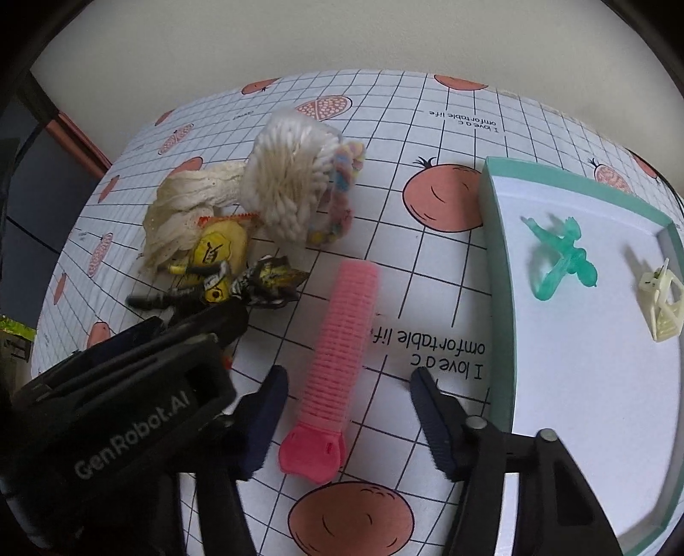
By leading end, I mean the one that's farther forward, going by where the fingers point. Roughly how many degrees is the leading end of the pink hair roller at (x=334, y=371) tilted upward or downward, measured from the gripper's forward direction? 56° upward
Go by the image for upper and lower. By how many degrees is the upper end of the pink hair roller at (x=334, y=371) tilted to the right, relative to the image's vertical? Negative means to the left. 16
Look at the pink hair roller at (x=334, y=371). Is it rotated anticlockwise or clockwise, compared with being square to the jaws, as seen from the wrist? clockwise
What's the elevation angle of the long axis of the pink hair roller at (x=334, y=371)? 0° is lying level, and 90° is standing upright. 3°
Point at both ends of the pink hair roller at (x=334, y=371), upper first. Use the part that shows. (x=364, y=260) and (x=303, y=480)
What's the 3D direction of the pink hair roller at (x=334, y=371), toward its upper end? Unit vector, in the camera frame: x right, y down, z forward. (0.27, -0.88, 0.39)
